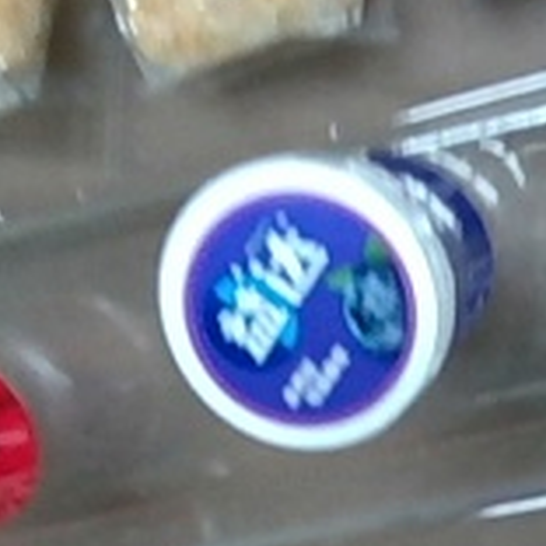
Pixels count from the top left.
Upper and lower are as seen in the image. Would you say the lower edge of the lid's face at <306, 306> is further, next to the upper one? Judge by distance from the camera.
Yes
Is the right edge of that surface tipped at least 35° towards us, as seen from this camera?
No
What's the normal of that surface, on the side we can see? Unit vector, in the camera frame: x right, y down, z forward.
(-0.31, 0.13, -0.94)
